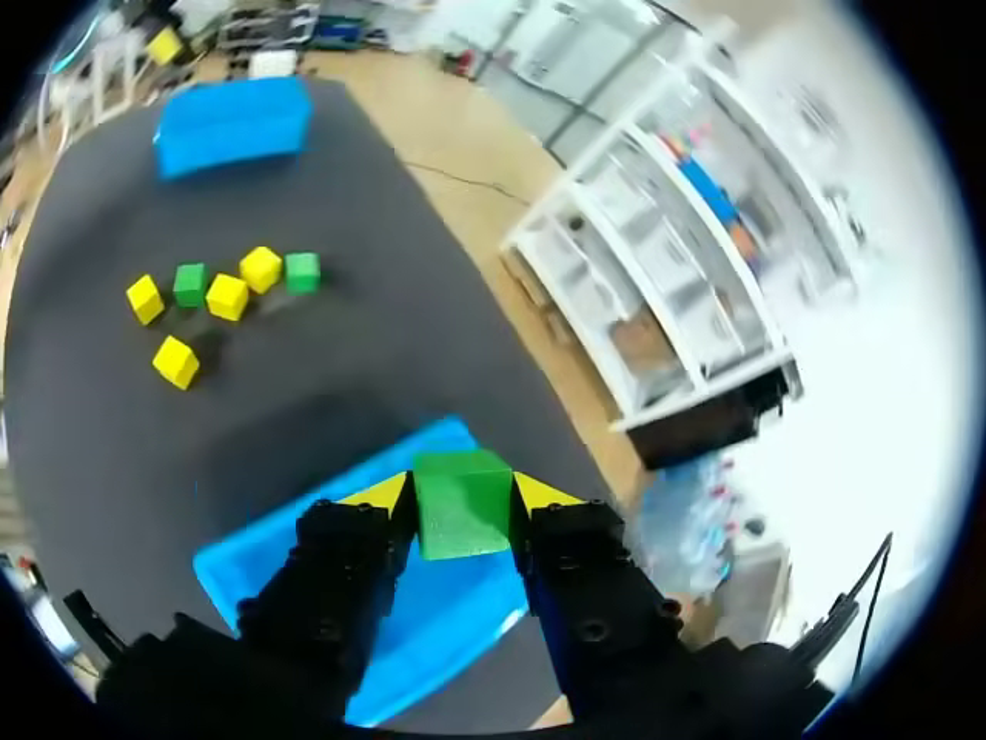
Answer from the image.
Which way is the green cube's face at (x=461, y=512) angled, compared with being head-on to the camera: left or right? right
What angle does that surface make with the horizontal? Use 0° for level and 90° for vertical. 24°
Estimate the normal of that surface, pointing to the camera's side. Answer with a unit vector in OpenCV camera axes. (0.23, -0.09, -0.97)
